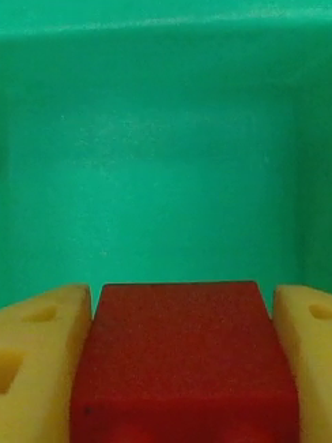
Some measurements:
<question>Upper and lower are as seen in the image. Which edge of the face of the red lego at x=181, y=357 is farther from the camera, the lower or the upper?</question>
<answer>The upper edge.</answer>
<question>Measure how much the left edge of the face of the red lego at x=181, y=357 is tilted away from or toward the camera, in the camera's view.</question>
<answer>3° away from the camera.</answer>
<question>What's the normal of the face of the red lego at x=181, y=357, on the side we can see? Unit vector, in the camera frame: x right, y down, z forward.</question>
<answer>x=-0.04, y=-0.95, z=-0.31</answer>
